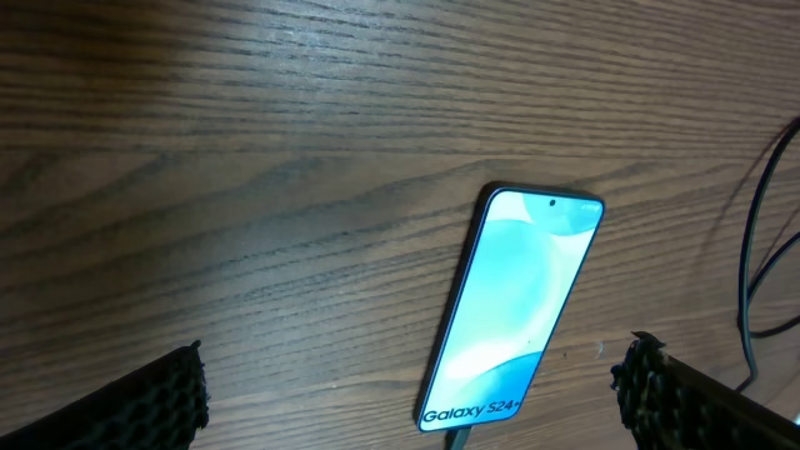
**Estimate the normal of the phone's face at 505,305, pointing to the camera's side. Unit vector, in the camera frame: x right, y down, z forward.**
(0.31, 0.41, -0.86)

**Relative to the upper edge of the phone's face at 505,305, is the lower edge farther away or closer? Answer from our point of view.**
farther away

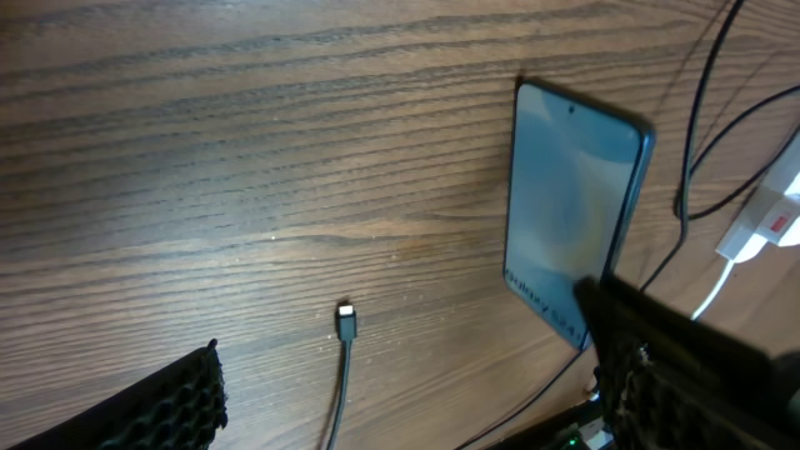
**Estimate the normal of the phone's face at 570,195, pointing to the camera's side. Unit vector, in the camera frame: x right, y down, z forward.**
(-0.85, 0.38, -0.36)

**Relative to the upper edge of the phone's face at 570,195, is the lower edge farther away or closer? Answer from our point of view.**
farther away

